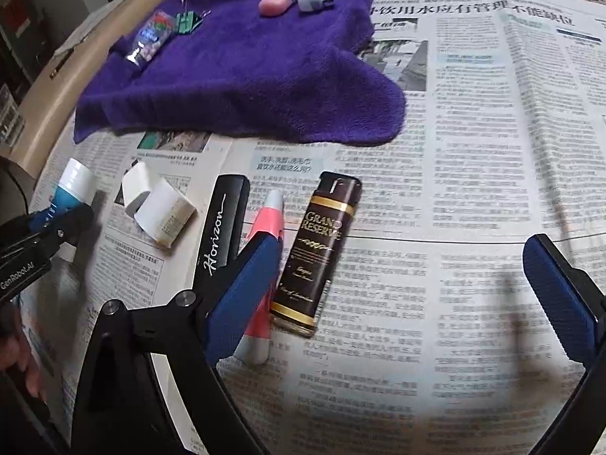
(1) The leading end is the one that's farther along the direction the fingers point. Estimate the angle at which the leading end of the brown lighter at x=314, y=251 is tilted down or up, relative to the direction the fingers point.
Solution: 41° up
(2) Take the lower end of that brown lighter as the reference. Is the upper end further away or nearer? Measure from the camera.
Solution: Further away
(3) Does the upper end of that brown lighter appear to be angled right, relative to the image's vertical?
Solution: Yes
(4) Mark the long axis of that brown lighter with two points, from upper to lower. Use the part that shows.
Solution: x=345, y=173 and x=286, y=330
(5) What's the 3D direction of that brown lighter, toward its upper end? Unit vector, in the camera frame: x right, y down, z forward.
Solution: [0.39, -0.90, 0.22]
